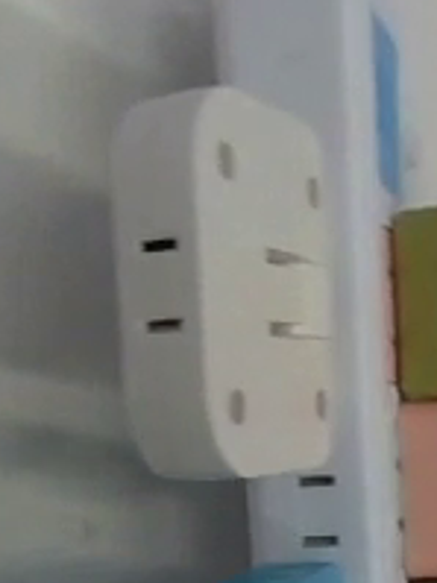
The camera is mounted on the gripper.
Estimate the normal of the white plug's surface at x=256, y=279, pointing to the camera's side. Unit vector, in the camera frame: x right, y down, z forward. (0.84, -0.10, -0.53)
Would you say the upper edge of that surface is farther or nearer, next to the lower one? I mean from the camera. Farther.
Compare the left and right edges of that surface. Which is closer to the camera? Left.
